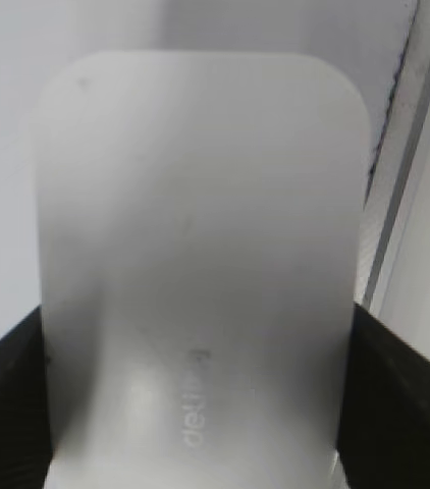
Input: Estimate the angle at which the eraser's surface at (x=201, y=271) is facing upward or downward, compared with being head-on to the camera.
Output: Downward by 17 degrees
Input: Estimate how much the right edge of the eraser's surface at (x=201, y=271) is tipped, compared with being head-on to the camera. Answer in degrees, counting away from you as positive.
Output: 0
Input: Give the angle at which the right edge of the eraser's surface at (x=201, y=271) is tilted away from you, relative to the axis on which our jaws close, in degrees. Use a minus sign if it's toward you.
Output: -2
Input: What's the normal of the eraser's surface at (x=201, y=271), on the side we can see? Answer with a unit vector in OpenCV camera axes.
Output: x=0.03, y=0.25, z=-0.97
